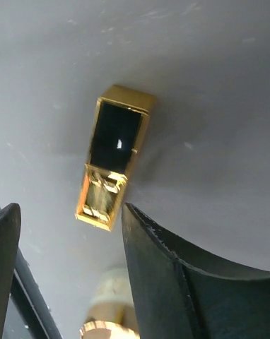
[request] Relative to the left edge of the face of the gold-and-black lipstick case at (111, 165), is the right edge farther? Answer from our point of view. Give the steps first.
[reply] Normal (right, down, forward): x=-0.18, y=0.49, z=-0.85
Result: No.
